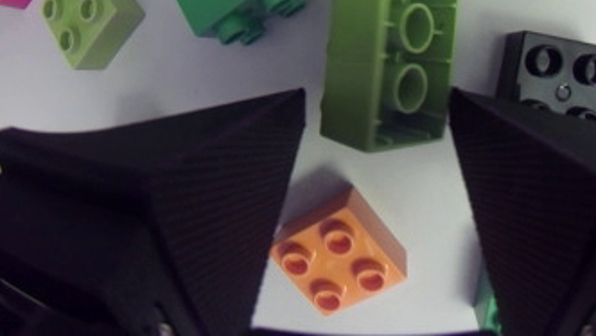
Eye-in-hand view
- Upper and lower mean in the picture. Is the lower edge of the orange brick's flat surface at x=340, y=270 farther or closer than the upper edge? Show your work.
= Normal (right, down, forward): [-0.27, 0.26, -0.93]
Result: farther
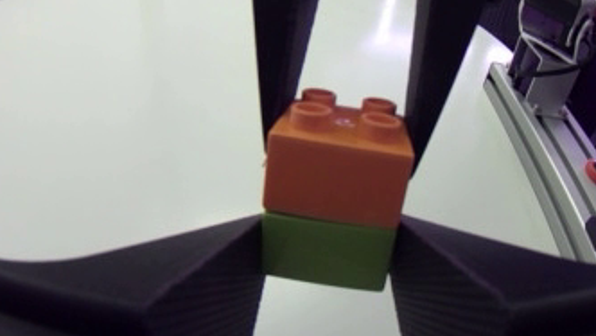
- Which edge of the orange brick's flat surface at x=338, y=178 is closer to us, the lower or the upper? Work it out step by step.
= Normal (right, down, forward): [-0.14, 0.40, -0.91]
Result: upper
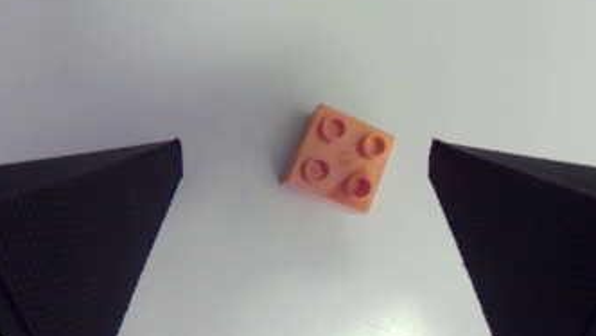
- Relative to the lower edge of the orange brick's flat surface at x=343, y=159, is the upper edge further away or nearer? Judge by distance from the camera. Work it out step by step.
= Normal (right, down, forward): [0.16, -0.15, -0.98]
Result: further away
